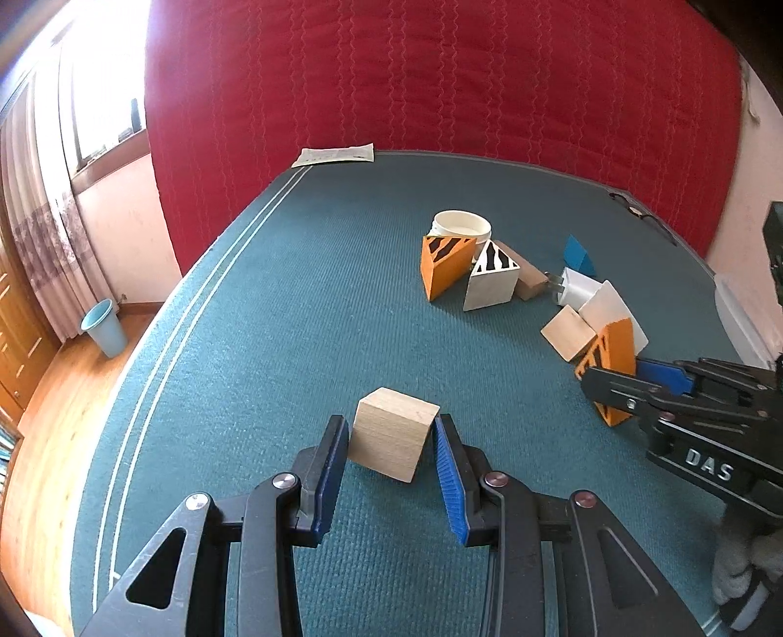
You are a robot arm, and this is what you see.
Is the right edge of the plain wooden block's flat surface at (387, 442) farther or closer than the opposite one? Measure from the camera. closer
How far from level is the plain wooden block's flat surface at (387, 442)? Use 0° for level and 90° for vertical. 48 deg
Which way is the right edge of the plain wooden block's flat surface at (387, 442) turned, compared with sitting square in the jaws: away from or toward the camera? toward the camera
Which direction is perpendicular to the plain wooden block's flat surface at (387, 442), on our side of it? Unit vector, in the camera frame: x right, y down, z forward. [-0.28, -0.02, -0.96]
